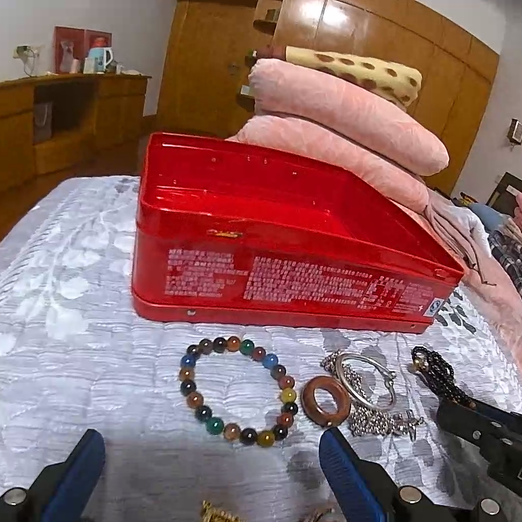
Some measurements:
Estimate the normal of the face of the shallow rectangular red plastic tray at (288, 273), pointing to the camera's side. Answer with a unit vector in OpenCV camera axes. (0.25, 0.54, -0.80)
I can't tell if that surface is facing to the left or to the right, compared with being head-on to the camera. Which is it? to the right
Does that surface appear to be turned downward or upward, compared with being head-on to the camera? downward
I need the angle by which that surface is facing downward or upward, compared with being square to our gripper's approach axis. 33° downward
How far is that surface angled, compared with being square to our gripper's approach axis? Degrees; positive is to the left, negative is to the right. -9
